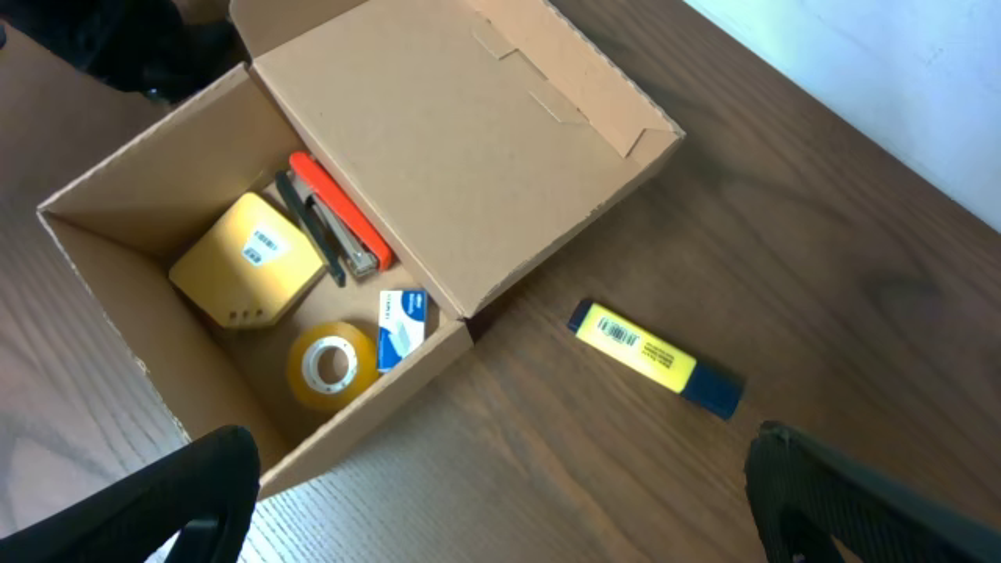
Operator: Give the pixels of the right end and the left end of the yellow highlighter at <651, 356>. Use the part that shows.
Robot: <737, 404> and <573, 313>
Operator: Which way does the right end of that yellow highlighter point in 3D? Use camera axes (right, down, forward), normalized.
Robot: (0.86, 0.48, -0.15)
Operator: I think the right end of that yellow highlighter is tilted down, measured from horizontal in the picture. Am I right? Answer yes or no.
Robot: yes
